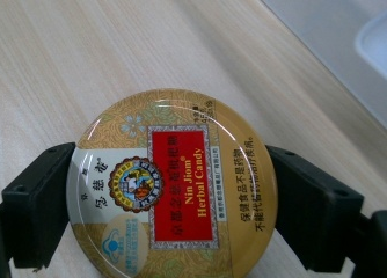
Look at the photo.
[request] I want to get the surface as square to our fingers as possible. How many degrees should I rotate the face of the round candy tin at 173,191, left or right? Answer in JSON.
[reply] {"turn": "right", "degrees": 2}
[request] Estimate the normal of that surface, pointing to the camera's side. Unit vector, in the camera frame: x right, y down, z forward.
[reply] x=0.18, y=-0.22, z=-0.96
